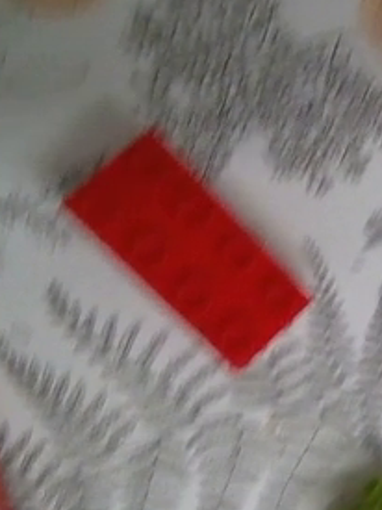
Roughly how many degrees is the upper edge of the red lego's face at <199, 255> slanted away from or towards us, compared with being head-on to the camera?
2° towards us.

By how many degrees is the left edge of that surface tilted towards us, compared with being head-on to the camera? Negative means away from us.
3

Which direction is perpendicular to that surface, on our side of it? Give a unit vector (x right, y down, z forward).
x=0.04, y=0.04, z=-1.00

